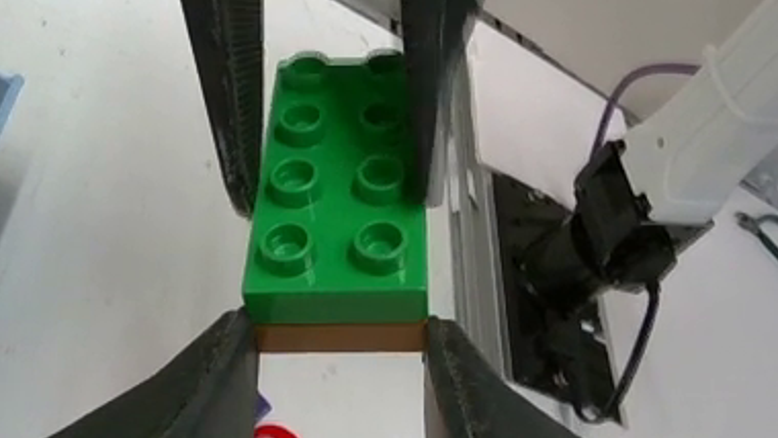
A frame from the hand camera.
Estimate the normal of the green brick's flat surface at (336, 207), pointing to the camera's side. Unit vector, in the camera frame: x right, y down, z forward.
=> x=-0.06, y=-0.66, z=-0.75
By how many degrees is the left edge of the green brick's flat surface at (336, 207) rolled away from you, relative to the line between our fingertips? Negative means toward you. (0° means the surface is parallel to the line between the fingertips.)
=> 4
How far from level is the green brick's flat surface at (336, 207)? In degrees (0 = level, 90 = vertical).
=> 39°
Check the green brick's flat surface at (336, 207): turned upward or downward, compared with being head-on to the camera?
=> up
